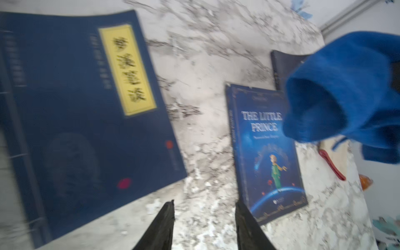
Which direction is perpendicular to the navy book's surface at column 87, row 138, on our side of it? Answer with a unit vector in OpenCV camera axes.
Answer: [0.51, -0.20, -0.83]
